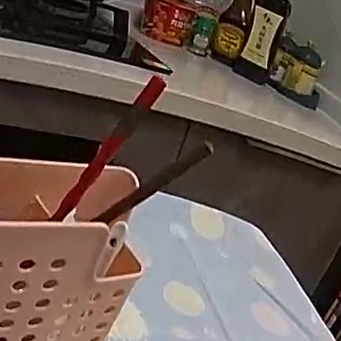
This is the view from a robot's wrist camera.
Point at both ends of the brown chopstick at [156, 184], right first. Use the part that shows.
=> [214, 146] and [98, 223]
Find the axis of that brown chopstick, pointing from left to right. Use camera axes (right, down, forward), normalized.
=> [0.82, -0.54, -0.20]
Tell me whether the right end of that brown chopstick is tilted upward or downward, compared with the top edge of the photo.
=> upward
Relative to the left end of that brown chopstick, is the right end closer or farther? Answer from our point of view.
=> closer
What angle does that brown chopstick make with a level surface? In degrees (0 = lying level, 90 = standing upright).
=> 58°
